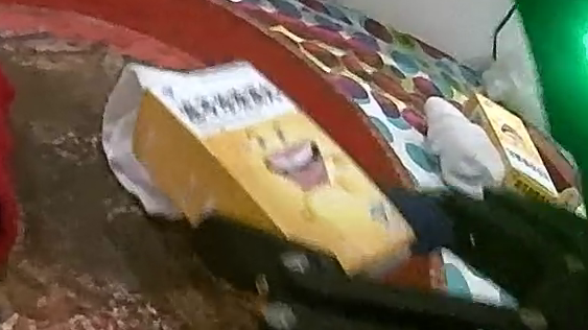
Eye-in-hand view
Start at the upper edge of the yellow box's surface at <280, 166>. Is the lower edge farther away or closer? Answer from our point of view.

closer

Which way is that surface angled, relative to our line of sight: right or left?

right

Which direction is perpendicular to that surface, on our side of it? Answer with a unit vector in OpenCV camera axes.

(0.38, -0.71, -0.59)

